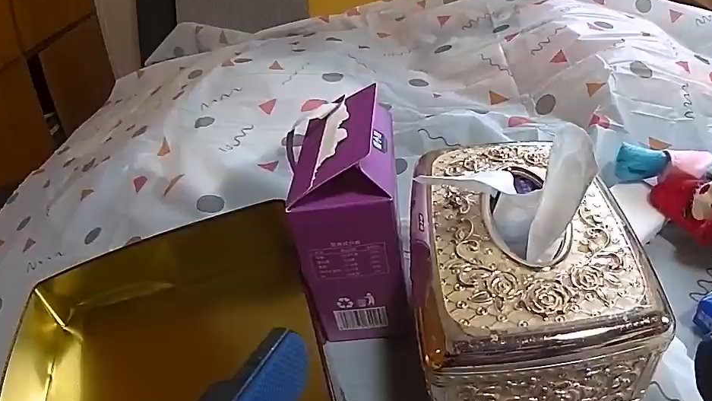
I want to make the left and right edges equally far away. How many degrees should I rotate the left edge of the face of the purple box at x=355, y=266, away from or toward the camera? Turn it away from the camera by 1°
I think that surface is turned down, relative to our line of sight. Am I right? Yes
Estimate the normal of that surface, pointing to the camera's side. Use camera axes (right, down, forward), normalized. x=0.00, y=0.59, z=-0.81
